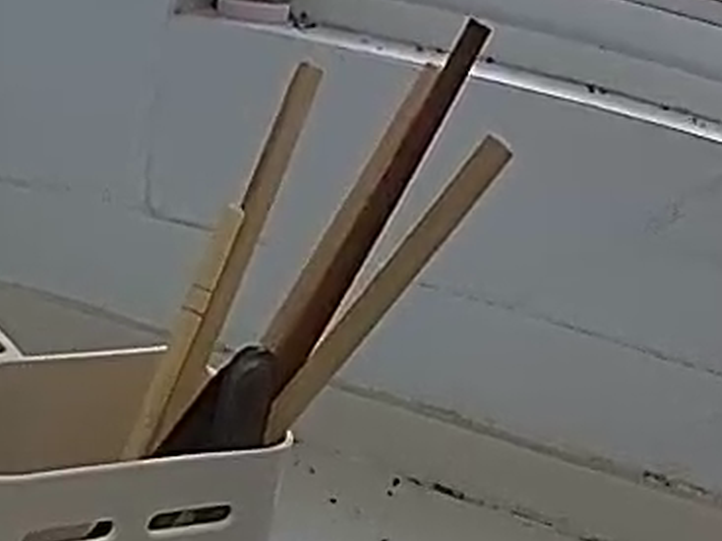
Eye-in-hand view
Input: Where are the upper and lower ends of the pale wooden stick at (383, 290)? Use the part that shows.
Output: (502, 142) and (261, 437)
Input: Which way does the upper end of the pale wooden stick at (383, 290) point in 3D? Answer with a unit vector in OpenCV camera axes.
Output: (0.61, -0.75, -0.27)
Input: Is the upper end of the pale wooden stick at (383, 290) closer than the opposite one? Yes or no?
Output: yes
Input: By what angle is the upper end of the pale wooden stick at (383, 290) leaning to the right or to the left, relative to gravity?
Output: 27° right
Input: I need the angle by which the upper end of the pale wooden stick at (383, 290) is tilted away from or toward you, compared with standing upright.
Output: 1° toward
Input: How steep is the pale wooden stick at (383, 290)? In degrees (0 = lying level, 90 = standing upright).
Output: 63°
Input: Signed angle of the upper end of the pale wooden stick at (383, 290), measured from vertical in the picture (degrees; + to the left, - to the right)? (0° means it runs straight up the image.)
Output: -39
